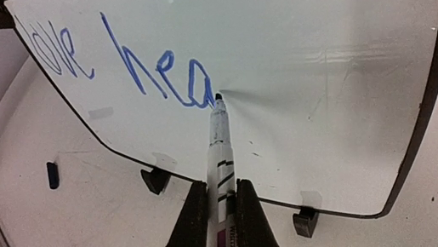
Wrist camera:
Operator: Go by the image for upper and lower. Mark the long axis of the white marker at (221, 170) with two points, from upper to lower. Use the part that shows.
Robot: (219, 94) and (223, 246)
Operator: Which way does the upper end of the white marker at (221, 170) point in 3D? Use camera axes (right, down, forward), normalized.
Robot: [-0.01, -0.60, 0.80]
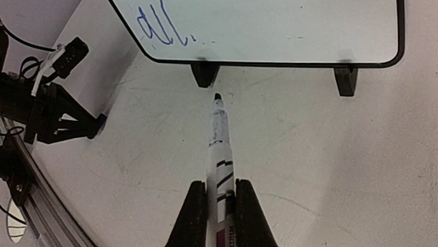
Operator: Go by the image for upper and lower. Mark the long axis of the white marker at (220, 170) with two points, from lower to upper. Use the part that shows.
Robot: (222, 246) and (218, 94)
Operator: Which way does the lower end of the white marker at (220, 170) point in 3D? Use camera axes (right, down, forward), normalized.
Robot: [0.01, 0.69, -0.72]
